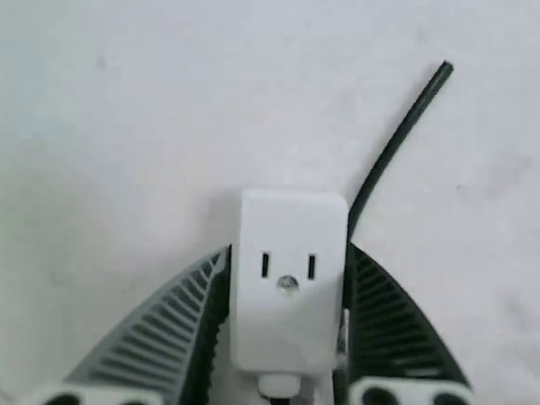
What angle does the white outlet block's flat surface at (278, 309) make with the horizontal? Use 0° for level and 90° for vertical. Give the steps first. Normal (right, down, forward): x=0.02, y=0.08, z=-1.00
Up: x=-0.09, y=0.15, z=-0.98
Result: 8 deg
